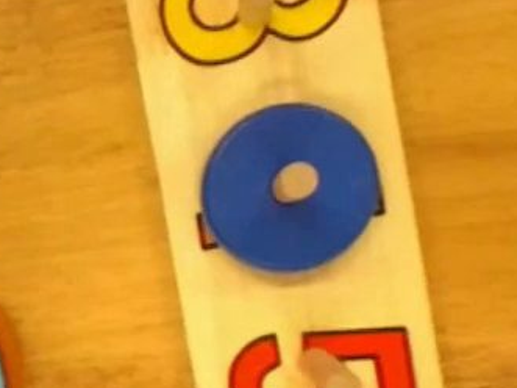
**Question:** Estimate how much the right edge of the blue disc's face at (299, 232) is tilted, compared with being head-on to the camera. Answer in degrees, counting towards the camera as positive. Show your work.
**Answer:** Normal (right, down, forward): x=0.06, y=-0.04, z=-1.00
Result: -5

